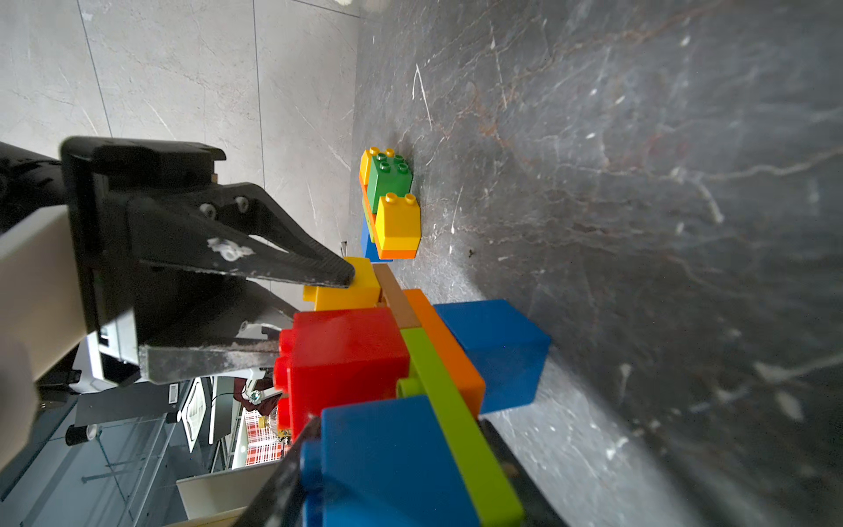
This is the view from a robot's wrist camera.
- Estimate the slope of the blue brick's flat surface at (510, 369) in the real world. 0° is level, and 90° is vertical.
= 86 degrees
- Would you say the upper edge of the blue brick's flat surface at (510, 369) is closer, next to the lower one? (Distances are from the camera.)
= yes
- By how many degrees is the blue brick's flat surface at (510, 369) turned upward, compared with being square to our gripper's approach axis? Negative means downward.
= 4
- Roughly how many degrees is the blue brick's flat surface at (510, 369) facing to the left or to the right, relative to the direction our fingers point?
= to the right by 14 degrees
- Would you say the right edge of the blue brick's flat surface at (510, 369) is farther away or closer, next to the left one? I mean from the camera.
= farther away
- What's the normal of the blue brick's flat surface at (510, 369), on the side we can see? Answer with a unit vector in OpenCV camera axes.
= x=0.28, y=0.36, z=-0.89
